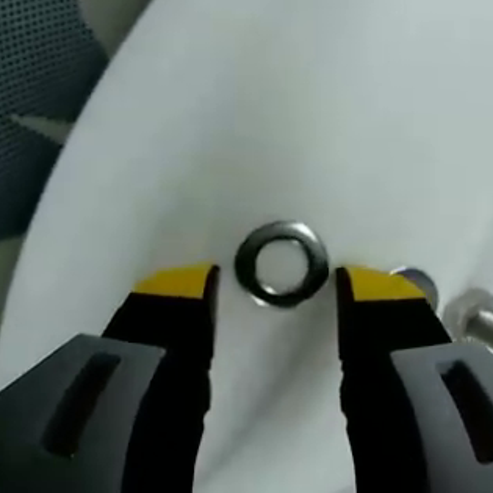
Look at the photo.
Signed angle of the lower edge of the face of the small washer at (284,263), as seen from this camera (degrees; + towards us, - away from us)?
-9
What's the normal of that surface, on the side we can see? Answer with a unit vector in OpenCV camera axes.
(-0.09, 0.11, -0.99)
